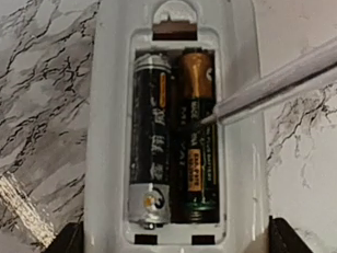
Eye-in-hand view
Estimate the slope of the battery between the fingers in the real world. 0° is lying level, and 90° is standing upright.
13°
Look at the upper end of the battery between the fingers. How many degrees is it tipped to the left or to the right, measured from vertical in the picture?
4° to the right
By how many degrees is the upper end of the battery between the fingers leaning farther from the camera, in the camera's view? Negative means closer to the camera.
15
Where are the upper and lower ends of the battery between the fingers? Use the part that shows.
156,53 and 145,228
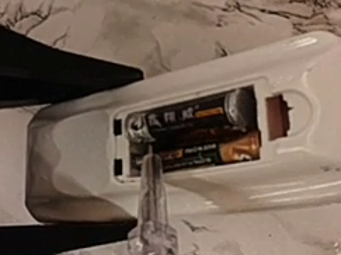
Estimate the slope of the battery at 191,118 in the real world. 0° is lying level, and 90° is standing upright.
15°
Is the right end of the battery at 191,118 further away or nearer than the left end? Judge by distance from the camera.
nearer
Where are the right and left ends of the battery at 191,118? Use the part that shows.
256,104 and 126,130
